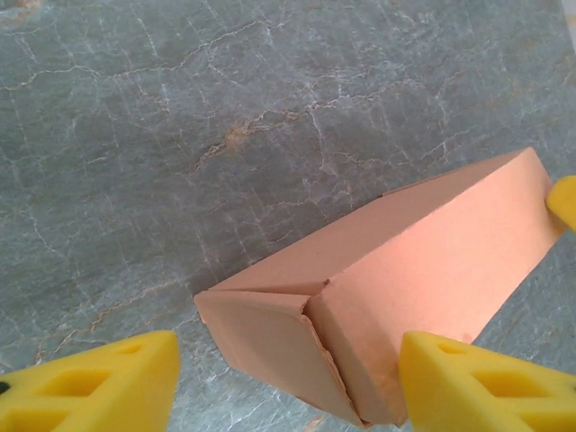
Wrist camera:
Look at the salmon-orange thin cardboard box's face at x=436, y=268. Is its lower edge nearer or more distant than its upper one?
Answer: nearer
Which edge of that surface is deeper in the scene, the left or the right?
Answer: the right edge
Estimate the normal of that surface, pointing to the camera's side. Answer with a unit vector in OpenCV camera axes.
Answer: (0.46, -0.28, -0.84)
